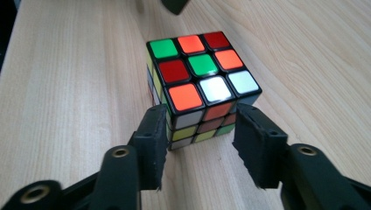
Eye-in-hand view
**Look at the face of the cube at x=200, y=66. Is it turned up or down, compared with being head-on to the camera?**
up

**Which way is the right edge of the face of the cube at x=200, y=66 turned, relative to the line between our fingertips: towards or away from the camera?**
away from the camera

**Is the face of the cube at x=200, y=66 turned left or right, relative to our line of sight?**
right

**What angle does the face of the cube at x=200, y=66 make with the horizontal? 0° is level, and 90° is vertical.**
3 degrees

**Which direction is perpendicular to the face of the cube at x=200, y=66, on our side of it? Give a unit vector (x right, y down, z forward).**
x=0.15, y=-0.46, z=-0.87

